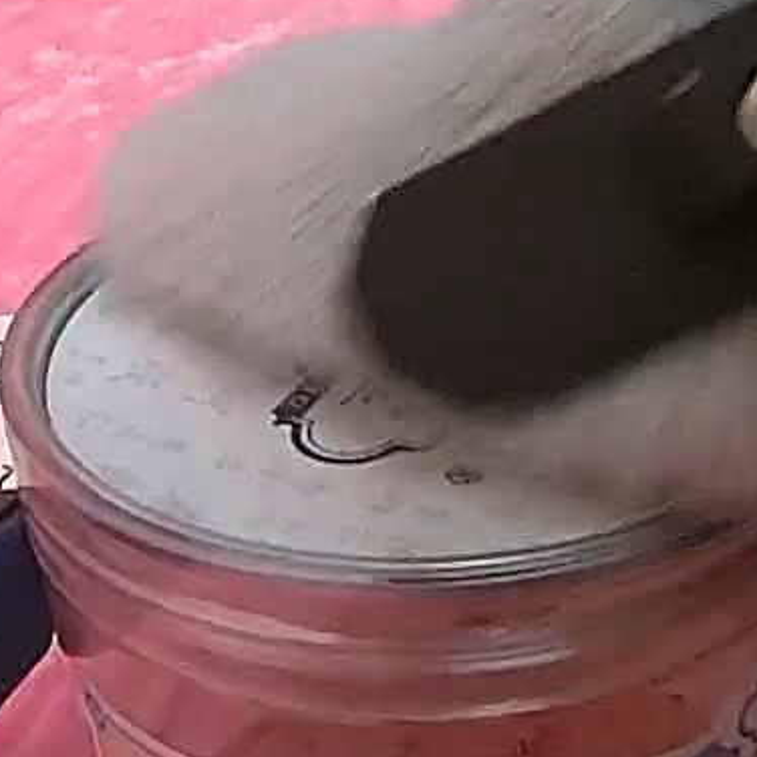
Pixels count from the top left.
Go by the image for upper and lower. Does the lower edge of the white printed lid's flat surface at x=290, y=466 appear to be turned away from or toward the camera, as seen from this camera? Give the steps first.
Normal (right, down, forward): (-0.05, -0.85, -0.53)
Result: Toward the camera
